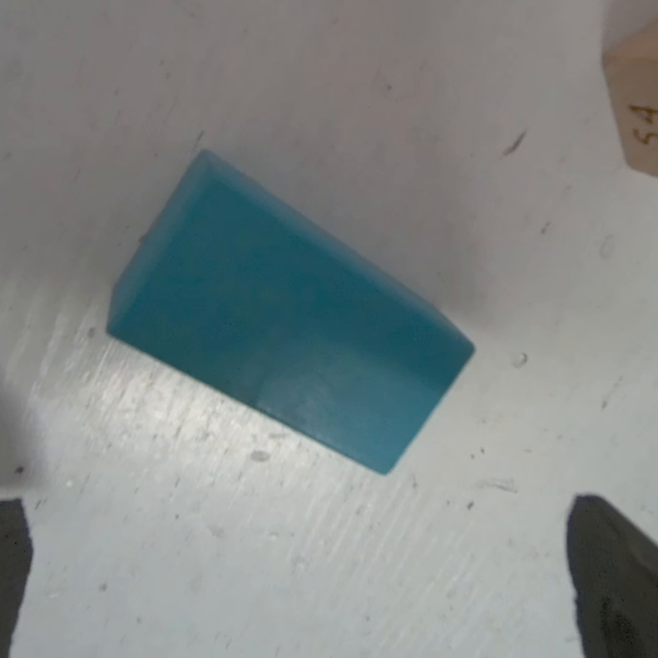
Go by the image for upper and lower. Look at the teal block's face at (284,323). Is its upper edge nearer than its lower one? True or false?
True

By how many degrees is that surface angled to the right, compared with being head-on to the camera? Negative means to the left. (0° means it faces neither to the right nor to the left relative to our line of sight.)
19

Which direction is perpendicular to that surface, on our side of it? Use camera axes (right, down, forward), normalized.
(0.35, 0.47, -0.81)

